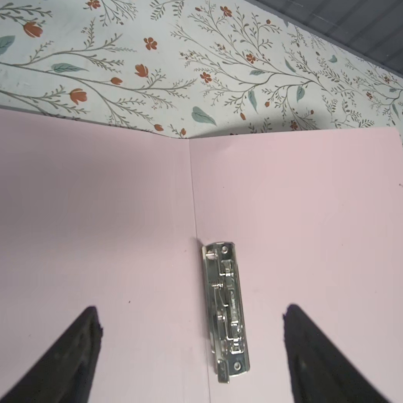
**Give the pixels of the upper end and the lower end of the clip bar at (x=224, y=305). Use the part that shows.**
(x=216, y=242) and (x=234, y=382)

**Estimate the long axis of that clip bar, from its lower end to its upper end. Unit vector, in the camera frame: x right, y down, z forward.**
x=-0.12, y=-0.97, z=0.21

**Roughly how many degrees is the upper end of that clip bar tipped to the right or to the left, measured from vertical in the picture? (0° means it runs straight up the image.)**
Left by 7 deg.

